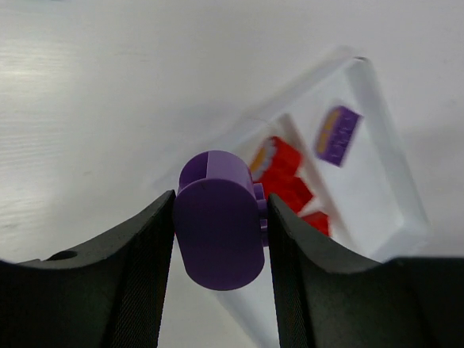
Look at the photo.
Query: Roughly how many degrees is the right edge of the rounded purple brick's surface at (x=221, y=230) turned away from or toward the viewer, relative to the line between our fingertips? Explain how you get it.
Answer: Normal (right, down, forward): x=0.00, y=0.35, z=-0.94
Line between the fingertips: x=1.00, y=0.01, z=-0.01
Result: Away by 1 degree
